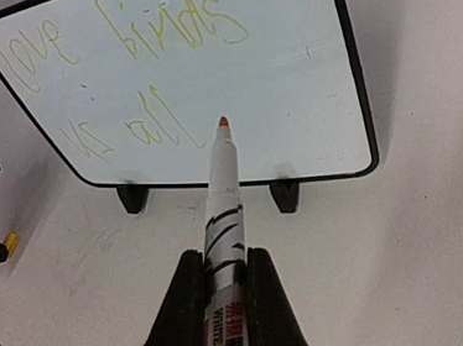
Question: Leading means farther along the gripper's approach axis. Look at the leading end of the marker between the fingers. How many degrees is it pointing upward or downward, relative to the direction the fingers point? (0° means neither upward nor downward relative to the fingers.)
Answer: 3 deg down

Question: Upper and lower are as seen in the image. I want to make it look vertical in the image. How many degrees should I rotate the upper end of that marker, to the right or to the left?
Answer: 0 deg

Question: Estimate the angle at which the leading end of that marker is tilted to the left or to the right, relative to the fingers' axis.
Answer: 0 deg

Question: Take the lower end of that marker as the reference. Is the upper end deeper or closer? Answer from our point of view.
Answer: deeper

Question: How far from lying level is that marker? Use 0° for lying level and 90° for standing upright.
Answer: 24 deg

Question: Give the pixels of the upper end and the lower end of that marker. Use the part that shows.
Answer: (225, 118) and (223, 345)

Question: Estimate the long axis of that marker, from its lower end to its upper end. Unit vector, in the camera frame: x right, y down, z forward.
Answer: (-0.01, -0.64, 0.77)

